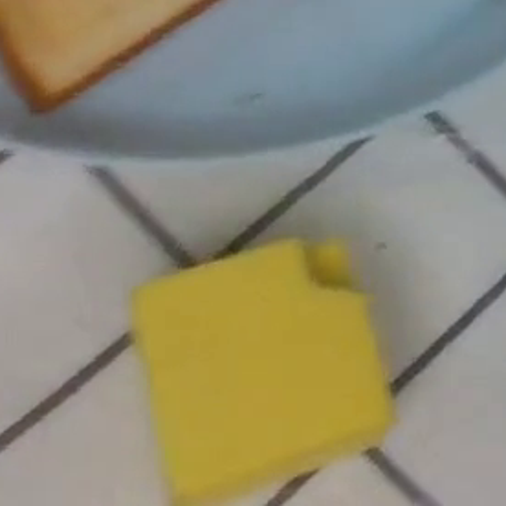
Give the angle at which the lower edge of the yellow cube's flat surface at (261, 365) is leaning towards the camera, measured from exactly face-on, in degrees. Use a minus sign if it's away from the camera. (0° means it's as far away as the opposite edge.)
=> 6
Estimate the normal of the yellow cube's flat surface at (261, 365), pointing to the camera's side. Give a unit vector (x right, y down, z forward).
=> [-0.01, -0.17, -0.99]
